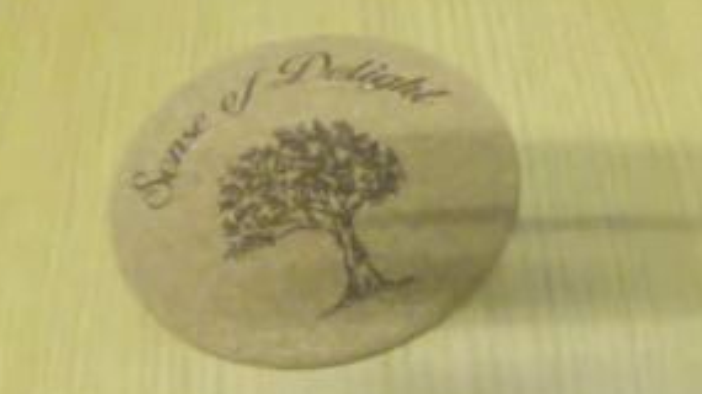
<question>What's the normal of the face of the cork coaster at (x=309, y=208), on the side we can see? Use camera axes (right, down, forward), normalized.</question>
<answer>x=-0.13, y=-0.54, z=-0.83</answer>
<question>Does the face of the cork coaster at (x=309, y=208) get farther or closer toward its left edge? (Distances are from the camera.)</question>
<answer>Farther</answer>
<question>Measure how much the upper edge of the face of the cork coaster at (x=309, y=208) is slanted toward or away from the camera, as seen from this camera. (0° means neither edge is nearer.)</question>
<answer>Away by 32°</answer>
